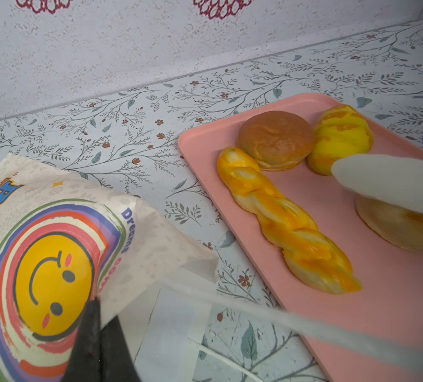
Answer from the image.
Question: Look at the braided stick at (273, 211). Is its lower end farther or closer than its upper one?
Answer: Closer

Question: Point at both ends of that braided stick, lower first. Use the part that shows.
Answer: (346, 294) and (221, 151)

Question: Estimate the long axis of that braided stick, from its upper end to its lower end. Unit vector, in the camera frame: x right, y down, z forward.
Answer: [0.51, 0.75, -0.43]

